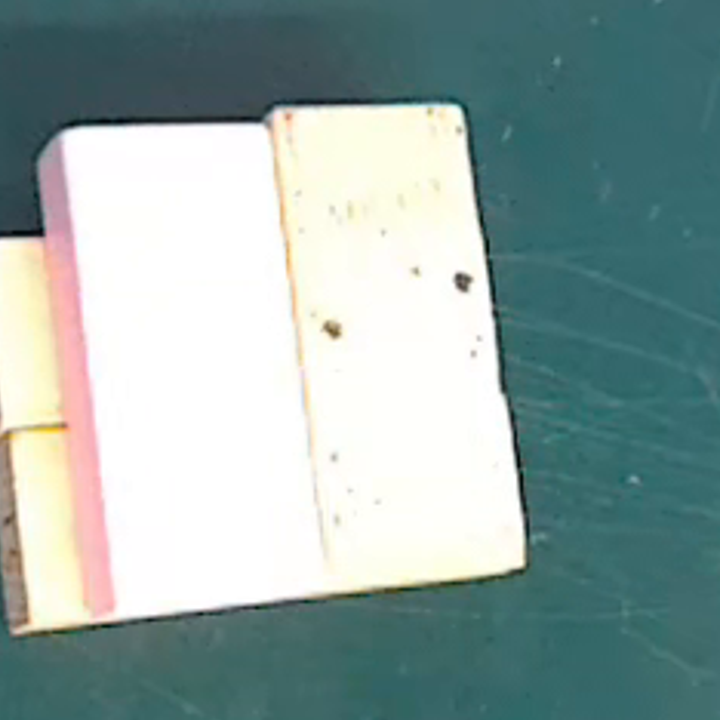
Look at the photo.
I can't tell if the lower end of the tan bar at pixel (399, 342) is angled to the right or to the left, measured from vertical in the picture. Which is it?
Right
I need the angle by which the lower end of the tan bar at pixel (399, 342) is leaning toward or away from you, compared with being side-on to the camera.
6 deg toward
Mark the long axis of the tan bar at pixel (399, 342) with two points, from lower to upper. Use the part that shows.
(444, 587) and (353, 95)
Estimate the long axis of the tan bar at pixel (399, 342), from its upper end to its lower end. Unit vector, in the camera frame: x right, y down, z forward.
[0.19, 0.98, -0.10]
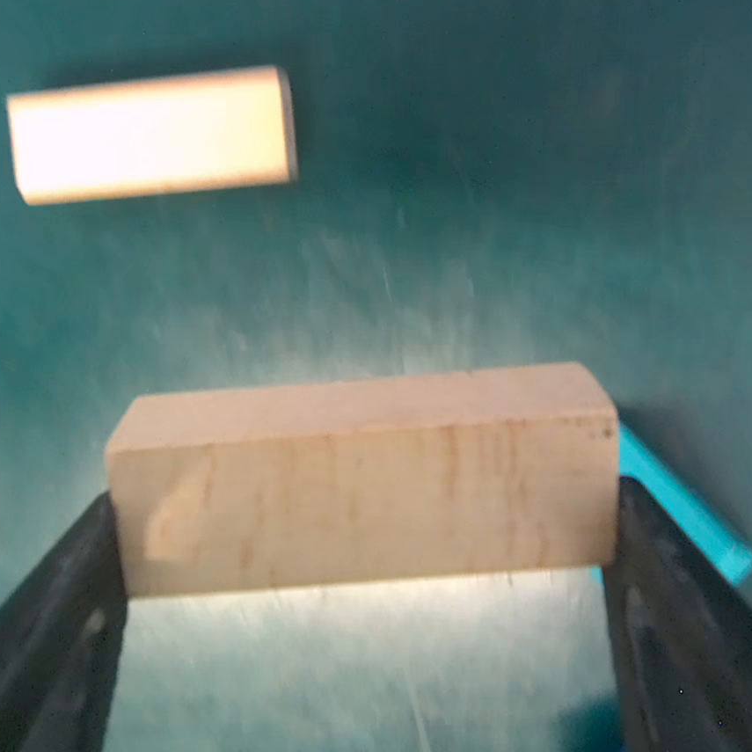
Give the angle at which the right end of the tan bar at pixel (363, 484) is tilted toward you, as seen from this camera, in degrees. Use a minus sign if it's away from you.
-3
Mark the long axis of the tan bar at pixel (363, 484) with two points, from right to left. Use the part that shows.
(627, 470) and (101, 498)
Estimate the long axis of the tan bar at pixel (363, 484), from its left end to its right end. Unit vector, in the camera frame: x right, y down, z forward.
[1.00, -0.05, 0.07]
